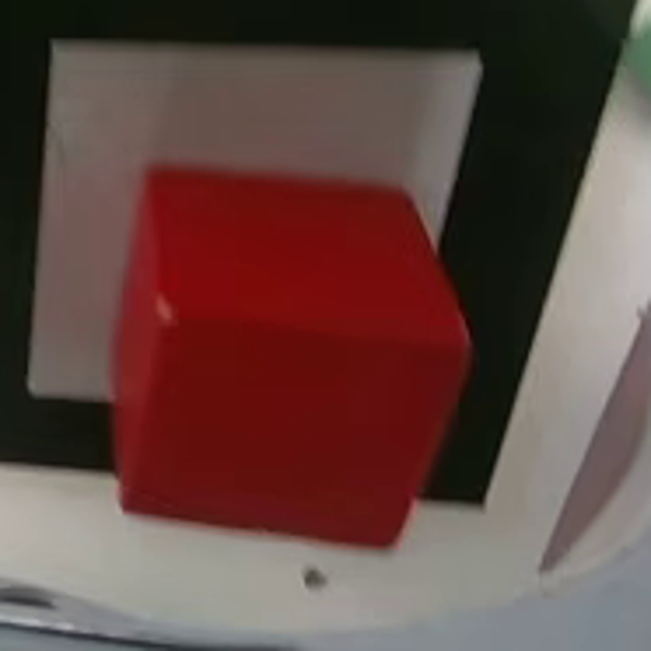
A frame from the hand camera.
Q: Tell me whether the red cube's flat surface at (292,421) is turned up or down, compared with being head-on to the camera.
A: Down
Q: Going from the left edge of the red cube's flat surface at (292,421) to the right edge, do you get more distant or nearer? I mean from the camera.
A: More distant
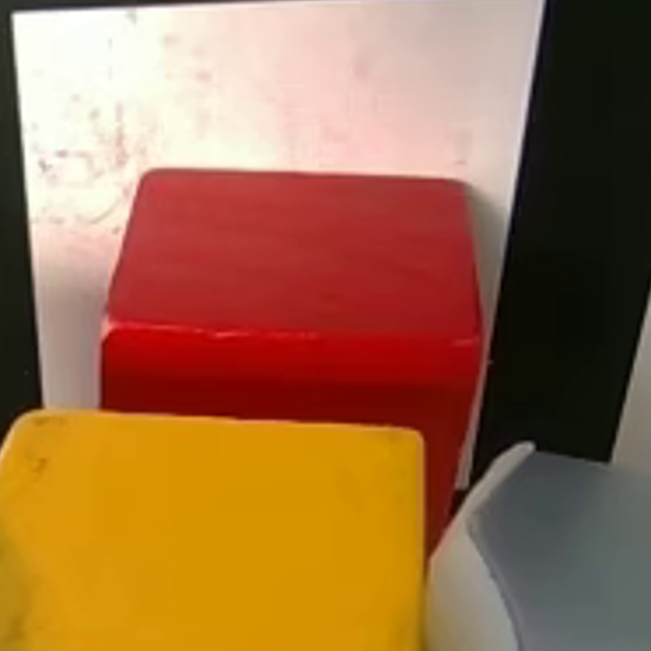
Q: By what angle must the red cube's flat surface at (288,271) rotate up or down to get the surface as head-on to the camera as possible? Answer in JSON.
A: {"turn": "down", "degrees": 61}
